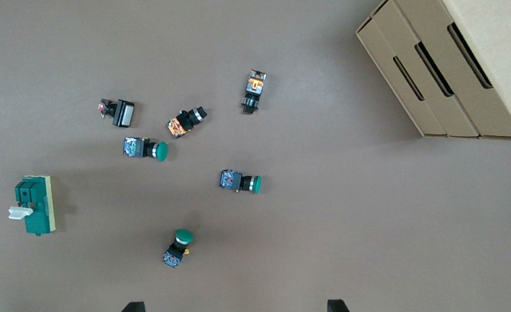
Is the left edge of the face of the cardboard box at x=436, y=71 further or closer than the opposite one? further
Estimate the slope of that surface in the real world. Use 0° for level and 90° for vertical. 90°
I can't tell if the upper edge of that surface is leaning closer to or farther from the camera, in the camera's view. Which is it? closer to the camera
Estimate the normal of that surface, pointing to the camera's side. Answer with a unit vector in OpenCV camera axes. (-0.79, 0.60, 0.08)
